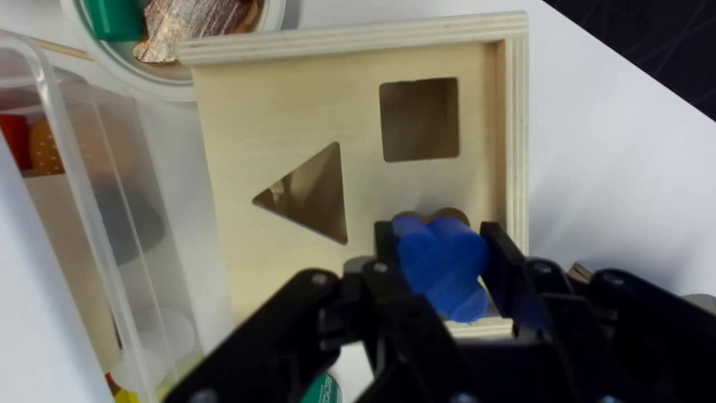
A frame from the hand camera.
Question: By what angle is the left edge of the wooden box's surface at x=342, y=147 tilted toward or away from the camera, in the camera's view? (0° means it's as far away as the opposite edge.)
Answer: 0°.

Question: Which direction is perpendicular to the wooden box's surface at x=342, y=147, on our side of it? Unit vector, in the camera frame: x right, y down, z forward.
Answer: [0.04, 0.24, -0.97]

